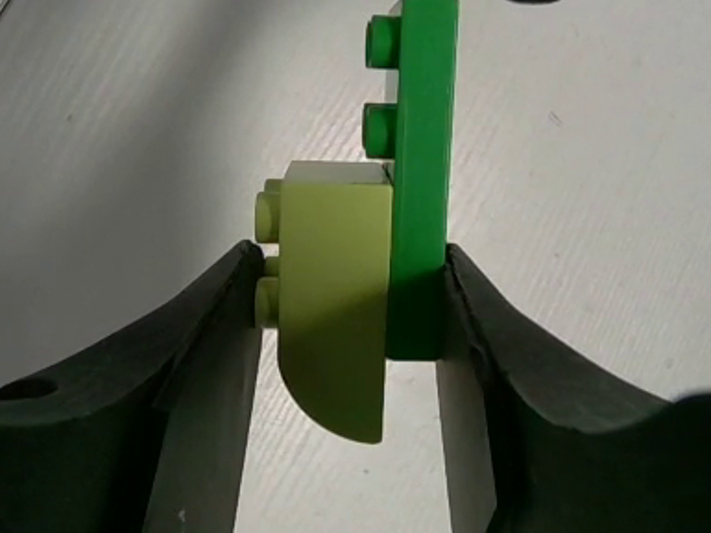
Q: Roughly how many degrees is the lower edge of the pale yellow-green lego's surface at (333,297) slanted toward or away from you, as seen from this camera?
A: Away from me by 15°.
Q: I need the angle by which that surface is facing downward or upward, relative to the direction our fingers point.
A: Upward by 45°.
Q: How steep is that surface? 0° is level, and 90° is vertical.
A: 17°.
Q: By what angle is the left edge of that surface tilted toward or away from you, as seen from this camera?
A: Away from me by 3°.
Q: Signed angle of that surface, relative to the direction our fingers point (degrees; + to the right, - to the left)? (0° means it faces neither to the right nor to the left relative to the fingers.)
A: 1
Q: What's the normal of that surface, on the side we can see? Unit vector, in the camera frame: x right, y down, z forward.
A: [-0.03, 0.22, -0.98]
